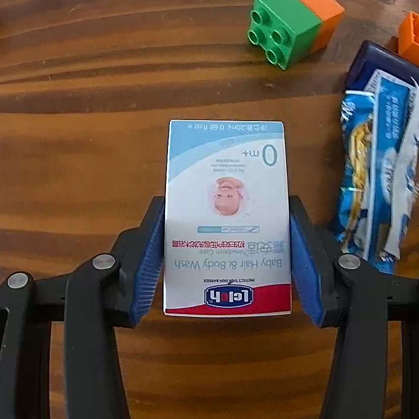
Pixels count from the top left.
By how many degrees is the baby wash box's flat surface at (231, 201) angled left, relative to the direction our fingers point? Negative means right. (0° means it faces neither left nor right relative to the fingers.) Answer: -2
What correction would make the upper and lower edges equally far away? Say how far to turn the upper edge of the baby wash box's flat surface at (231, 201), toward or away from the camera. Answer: Turn it 8° toward the camera
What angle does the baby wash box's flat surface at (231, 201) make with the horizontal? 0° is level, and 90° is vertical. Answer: 1°
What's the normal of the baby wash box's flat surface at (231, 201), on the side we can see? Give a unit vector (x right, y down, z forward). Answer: x=-0.01, y=-0.11, z=-0.99
